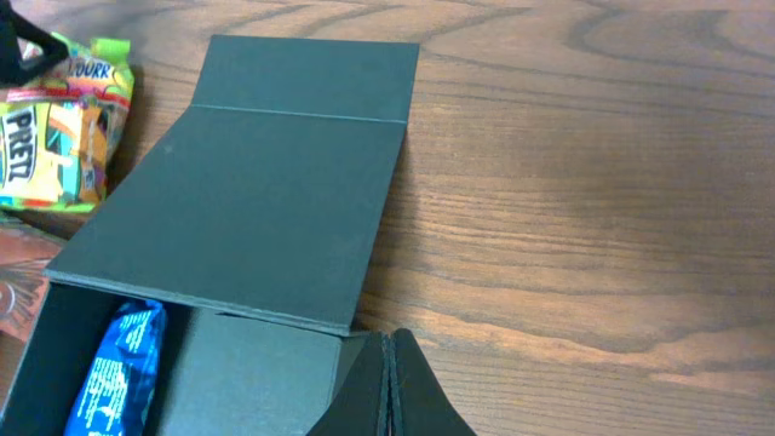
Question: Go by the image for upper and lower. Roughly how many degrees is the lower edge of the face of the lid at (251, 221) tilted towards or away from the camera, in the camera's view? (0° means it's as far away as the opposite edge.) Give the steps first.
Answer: Normal (right, down, forward): x=-0.04, y=-0.64, z=-0.77
Result: Towards by 42°

